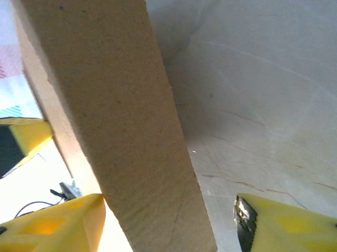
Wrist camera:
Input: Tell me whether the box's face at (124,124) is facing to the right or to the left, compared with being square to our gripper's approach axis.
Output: Right.
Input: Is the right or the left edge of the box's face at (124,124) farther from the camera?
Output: Right.
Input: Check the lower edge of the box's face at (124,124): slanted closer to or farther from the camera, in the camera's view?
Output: Farther.
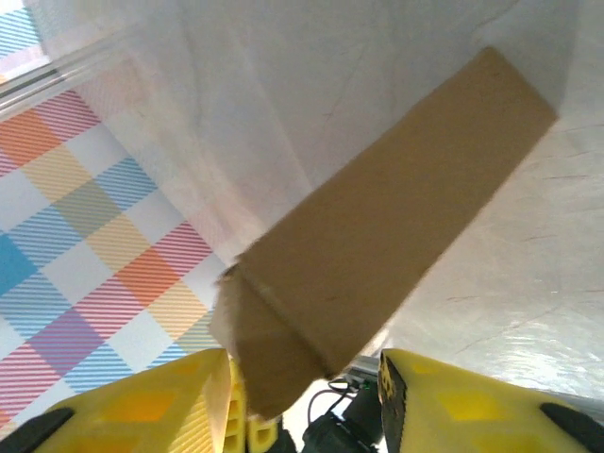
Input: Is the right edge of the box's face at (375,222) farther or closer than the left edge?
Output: Farther.
